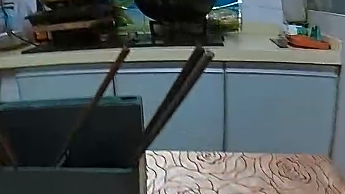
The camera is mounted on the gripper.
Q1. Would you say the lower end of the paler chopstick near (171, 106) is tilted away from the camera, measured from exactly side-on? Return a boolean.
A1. True

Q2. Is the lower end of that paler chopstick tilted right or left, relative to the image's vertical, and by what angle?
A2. Left by 36 degrees

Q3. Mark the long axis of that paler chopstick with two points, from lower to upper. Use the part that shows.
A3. (130, 160) and (210, 51)

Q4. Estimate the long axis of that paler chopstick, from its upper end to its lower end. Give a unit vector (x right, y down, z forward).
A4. (-0.54, 0.73, 0.43)

